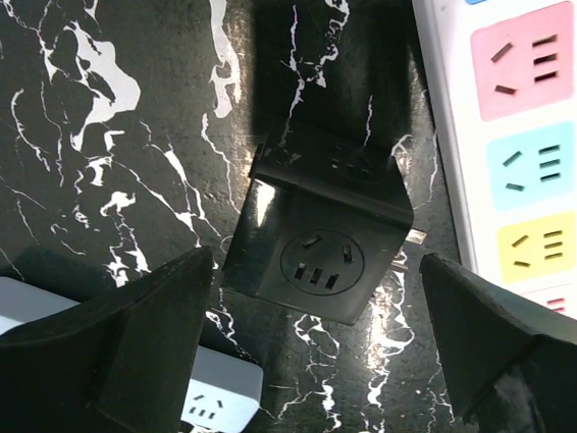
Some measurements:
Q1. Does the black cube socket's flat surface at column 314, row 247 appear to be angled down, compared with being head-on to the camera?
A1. yes

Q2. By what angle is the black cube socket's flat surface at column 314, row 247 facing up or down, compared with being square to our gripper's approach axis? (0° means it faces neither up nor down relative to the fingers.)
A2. up by 20 deg

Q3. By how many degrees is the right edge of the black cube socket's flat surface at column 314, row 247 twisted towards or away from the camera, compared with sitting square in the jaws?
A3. towards by 1 deg

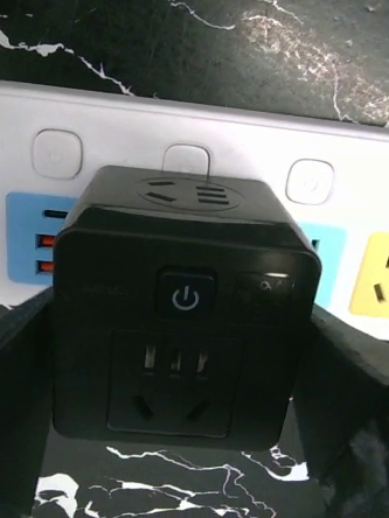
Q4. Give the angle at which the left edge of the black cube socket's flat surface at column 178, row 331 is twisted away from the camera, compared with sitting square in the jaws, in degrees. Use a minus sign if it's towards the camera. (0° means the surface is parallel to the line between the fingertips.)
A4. -1

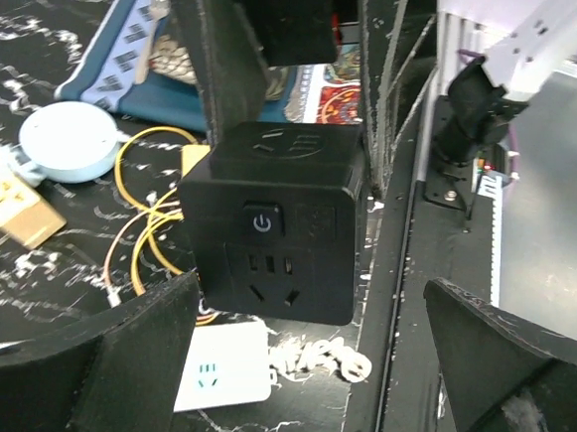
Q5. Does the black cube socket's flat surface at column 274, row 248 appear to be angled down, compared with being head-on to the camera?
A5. yes

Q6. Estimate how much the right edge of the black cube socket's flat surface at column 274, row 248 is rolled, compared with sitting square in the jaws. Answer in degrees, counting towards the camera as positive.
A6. 10

